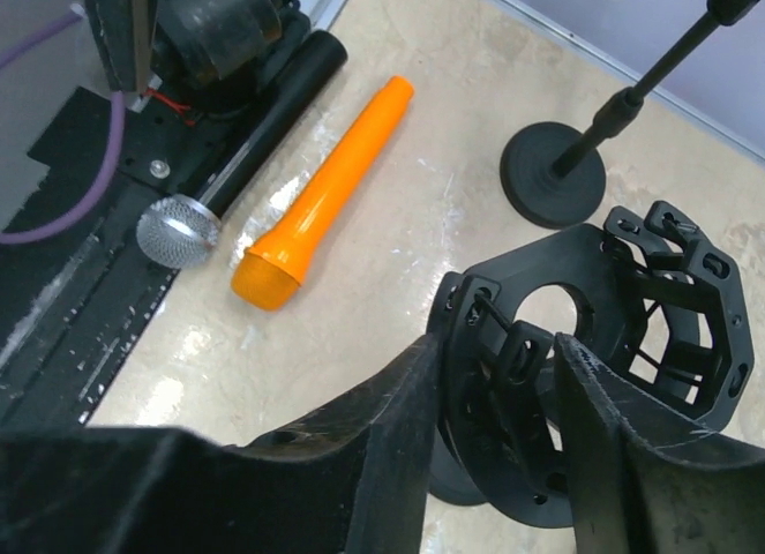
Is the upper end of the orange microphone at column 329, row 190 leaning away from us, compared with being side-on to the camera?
Yes
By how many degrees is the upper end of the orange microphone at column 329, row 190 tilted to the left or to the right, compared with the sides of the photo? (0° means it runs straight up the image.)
35° to the right
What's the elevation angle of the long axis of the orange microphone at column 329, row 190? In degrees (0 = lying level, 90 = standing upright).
7°
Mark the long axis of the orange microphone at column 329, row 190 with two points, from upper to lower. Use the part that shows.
column 407, row 80 and column 250, row 302
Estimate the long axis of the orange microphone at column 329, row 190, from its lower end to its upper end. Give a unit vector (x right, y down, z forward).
(0.47, -0.82, 0.33)
